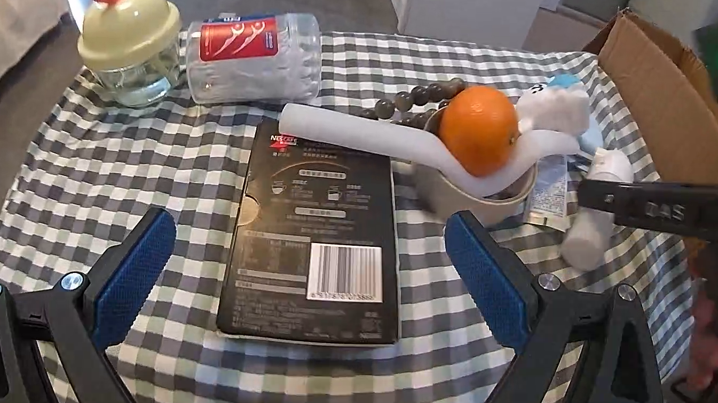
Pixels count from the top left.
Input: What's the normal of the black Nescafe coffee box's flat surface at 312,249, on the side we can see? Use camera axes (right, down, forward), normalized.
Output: [0.17, -0.49, -0.86]
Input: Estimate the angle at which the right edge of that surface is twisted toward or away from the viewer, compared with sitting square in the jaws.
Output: Away by 2°.
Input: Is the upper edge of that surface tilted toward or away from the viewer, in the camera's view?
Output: Away.
